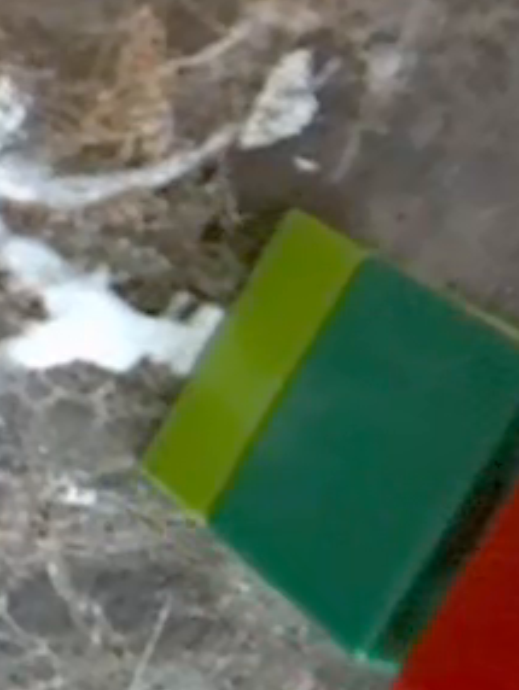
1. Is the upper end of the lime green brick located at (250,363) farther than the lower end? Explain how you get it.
Ends: upper (329,227); lower (171,498)
Axis, lower to upper (right, down, forward): x=0.51, y=-0.84, z=-0.18
Result: no
